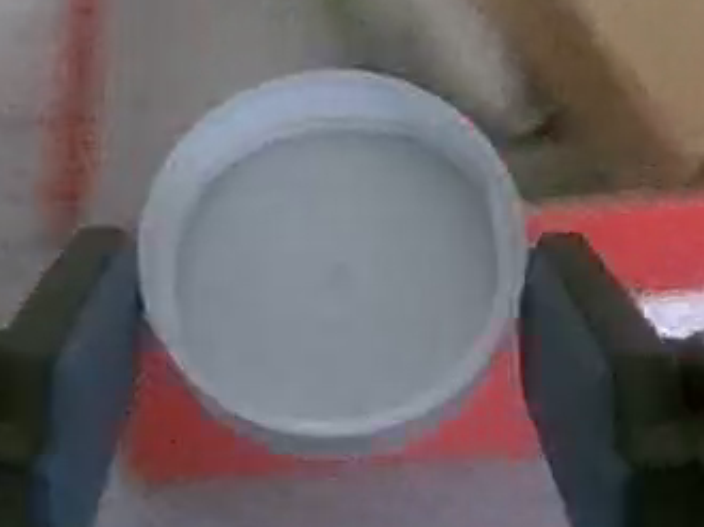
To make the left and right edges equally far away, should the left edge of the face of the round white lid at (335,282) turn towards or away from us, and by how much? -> Turn it 3 degrees towards us.
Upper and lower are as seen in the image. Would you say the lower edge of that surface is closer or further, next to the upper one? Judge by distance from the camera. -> Closer.
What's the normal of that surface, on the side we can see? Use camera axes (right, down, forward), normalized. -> (-0.03, -0.23, -0.97)
